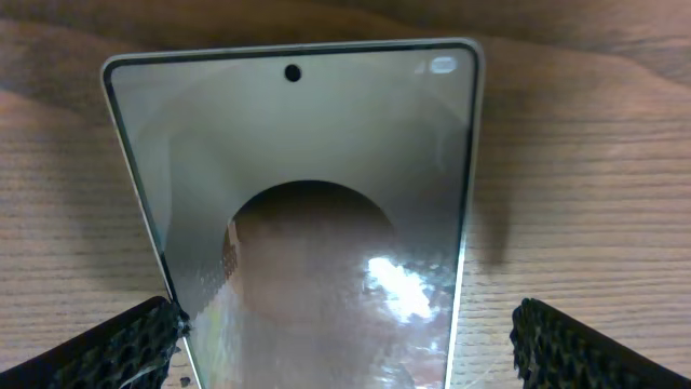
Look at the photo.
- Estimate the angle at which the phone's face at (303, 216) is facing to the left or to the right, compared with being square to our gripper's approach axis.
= right by 3 deg
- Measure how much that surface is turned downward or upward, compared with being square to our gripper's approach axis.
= up by 3 deg
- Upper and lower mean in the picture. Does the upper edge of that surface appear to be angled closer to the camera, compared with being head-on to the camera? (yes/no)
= yes
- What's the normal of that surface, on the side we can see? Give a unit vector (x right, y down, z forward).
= x=0.03, y=0.40, z=-0.92
